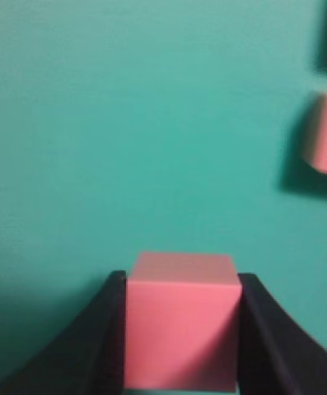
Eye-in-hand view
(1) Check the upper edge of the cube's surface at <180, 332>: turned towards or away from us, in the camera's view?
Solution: towards us
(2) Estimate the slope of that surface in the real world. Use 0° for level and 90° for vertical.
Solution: 10°
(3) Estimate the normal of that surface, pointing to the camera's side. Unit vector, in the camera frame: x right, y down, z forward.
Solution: [-0.05, 0.16, -0.99]
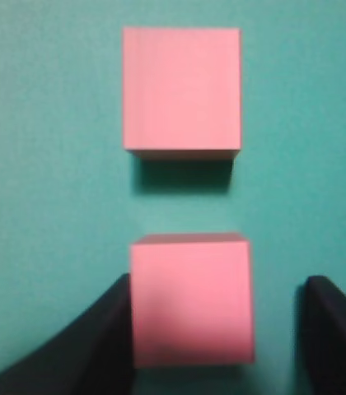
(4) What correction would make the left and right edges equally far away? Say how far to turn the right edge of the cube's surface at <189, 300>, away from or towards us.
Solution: turn it 3° away from us
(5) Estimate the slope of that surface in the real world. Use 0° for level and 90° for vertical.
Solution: 5°
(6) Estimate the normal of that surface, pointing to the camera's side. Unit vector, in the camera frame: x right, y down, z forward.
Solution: [-0.09, -0.08, -0.99]
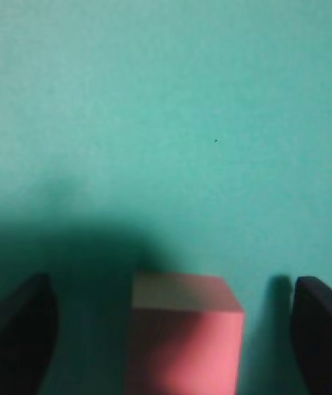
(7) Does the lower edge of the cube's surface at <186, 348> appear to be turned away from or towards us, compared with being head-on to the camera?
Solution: away from us
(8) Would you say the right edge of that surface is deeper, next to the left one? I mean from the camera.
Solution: yes
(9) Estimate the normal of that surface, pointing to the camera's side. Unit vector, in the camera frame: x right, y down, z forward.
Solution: [0.15, 0.15, -0.98]
